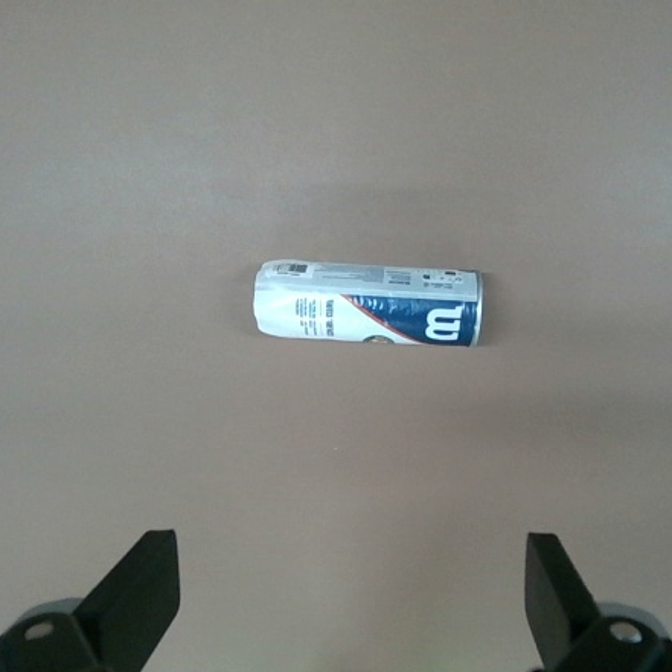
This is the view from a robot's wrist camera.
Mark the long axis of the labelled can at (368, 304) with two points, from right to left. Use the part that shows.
(482, 309) and (253, 300)
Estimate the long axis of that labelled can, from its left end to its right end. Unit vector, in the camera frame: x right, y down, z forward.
[0.99, 0.04, -0.16]
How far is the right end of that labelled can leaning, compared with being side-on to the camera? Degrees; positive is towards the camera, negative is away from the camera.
6
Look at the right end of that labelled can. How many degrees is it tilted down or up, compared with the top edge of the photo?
2° down
